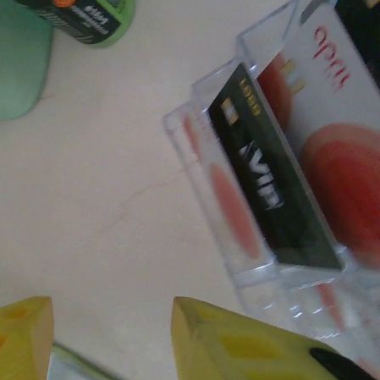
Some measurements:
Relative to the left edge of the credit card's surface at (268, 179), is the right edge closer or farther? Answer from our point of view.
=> Closer
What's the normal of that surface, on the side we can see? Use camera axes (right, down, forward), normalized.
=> [-0.89, 0.35, -0.29]
